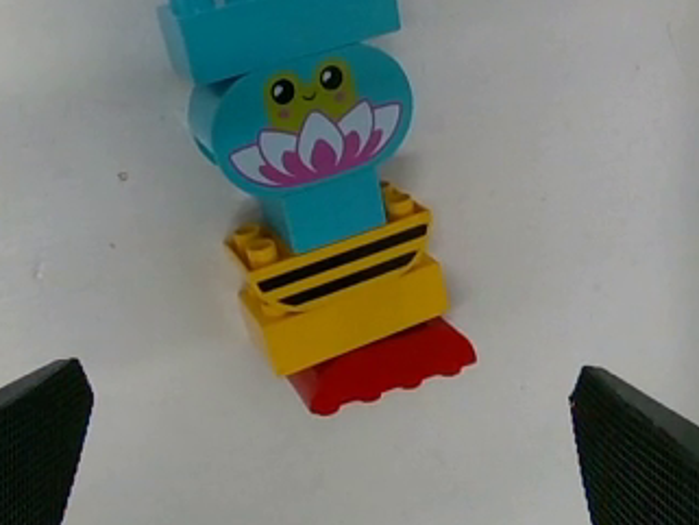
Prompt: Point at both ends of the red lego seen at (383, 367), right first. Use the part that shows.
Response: (470, 336) and (296, 398)

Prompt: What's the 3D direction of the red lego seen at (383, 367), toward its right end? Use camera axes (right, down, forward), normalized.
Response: x=0.91, y=-0.28, z=0.30

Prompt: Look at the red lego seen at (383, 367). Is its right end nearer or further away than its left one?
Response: Further away.

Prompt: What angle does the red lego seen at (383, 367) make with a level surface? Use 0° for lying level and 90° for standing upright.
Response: 1 degree.

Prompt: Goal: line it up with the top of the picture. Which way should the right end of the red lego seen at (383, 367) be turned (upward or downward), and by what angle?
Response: Turn it 19 degrees down.

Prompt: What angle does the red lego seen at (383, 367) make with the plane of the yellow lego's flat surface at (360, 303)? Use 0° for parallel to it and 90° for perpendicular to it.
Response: 1 degree.

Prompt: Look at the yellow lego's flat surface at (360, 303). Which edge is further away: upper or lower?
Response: Lower.

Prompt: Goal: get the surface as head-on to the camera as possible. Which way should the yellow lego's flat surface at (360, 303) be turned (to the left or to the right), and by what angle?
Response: Turn it 24 degrees left.

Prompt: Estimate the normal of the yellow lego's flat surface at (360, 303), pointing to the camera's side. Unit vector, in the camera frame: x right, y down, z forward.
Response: x=0.37, y=0.32, z=-0.87

